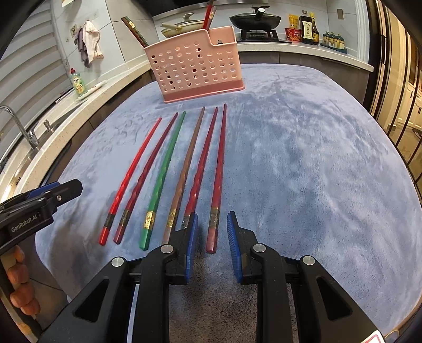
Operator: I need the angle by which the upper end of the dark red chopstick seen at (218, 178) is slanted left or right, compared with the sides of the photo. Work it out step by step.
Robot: Ends: upper (225, 103); lower (210, 253)
Result: right by 6 deg
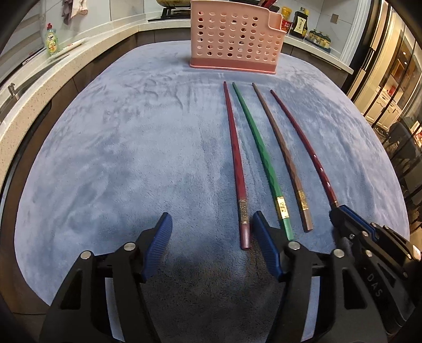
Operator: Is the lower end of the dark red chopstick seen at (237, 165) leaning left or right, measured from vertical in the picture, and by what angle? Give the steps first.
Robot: Ends: lower (246, 249); upper (224, 81)
Result: right by 7 deg
